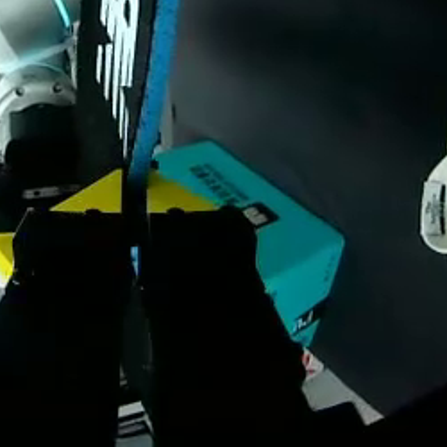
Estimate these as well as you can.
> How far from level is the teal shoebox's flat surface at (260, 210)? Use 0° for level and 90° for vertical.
90 degrees
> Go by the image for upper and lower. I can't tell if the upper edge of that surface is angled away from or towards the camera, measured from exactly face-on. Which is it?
away
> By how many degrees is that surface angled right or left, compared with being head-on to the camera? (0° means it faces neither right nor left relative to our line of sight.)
right by 5 degrees
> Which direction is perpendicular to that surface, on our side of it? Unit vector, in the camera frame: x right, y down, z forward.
x=0.01, y=-0.77, z=-0.64
